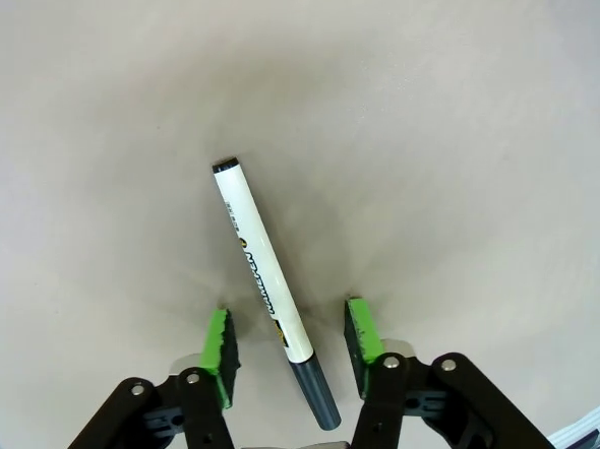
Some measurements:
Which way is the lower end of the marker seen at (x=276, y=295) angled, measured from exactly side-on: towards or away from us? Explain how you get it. Ends: lower (x=332, y=429); upper (x=223, y=160)
Axis, upper to lower (right, down, forward): x=0.32, y=0.90, z=0.28
Result: away
